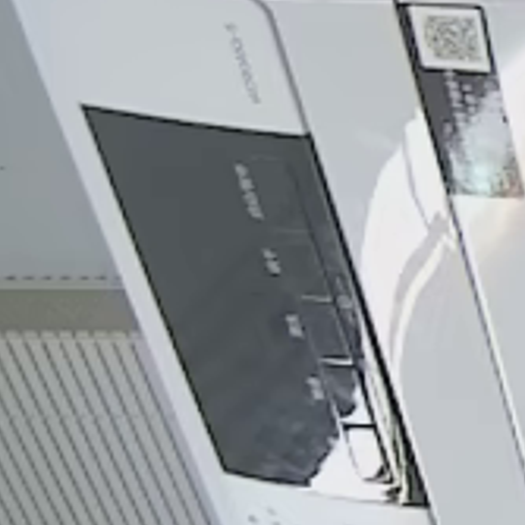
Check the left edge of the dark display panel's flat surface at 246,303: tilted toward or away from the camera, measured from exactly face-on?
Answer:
away from the camera
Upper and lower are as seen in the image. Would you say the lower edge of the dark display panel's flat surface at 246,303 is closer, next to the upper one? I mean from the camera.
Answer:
no
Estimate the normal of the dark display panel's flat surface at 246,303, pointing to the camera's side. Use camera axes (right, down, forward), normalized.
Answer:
[-0.51, 0.56, -0.65]
